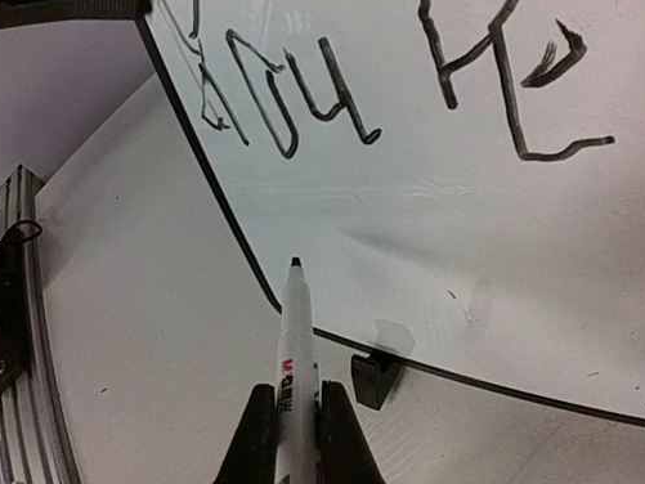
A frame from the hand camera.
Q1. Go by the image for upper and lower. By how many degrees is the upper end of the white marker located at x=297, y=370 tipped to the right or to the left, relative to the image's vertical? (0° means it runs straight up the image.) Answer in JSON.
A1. {"direction": "left", "degrees": 1}

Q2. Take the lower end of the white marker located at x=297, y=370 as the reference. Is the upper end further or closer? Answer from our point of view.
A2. further

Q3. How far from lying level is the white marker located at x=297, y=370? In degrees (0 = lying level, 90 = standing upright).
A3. 31°

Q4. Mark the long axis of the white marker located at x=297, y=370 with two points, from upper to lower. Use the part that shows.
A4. x=296, y=258 and x=298, y=483

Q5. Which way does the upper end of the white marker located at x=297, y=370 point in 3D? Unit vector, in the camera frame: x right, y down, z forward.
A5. (-0.06, -0.46, 0.89)

